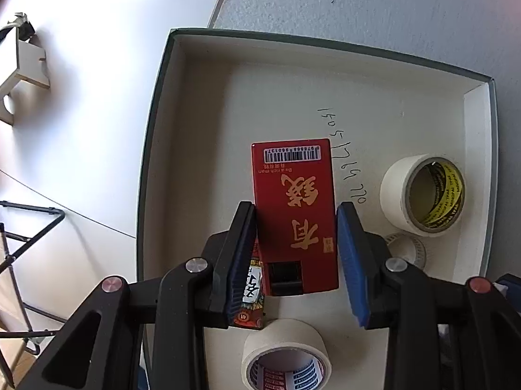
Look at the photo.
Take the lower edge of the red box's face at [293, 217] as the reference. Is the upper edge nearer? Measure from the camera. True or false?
true
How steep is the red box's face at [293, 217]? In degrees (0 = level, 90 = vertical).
2 deg
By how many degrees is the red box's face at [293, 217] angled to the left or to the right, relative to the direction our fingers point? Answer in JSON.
{"direction": "right", "degrees": 3}
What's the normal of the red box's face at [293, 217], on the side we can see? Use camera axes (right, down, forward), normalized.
[-0.06, 0.09, -0.99]
